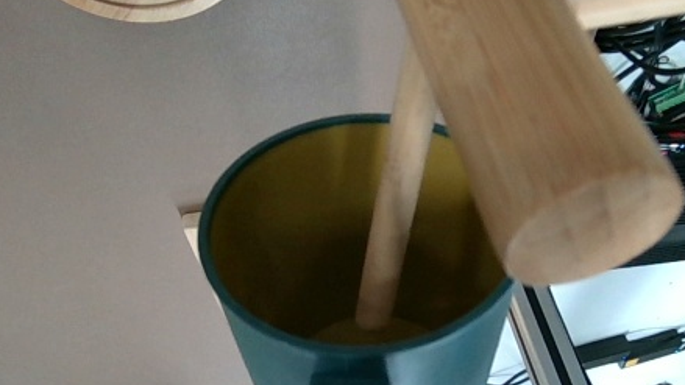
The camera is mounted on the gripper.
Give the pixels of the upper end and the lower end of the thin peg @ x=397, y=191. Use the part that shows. x=428, y=43 and x=368, y=330
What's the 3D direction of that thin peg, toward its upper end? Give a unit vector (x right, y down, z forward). x=0.10, y=-0.76, z=-0.64
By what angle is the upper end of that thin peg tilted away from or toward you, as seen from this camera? Toward me by 41°.
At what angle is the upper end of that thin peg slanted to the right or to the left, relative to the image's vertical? To the right by 12°.
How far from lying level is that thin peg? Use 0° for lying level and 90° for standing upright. 9°.
